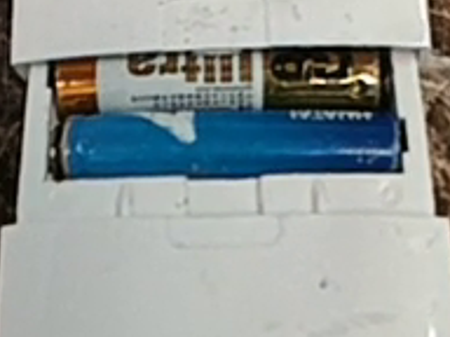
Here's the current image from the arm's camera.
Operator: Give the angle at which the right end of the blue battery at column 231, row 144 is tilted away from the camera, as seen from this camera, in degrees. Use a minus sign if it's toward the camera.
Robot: -1
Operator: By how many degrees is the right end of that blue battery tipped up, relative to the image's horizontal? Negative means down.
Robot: 1
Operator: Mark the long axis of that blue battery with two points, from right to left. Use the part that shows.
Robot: column 402, row 144 and column 61, row 151
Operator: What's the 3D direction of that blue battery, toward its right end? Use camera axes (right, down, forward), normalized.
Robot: (1.00, -0.02, -0.02)
